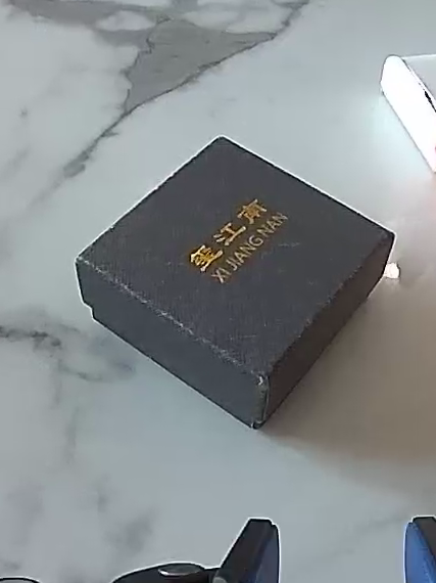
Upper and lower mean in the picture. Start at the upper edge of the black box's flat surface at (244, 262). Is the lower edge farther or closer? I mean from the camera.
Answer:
closer
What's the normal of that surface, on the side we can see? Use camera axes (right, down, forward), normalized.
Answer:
[0.02, -0.60, -0.80]
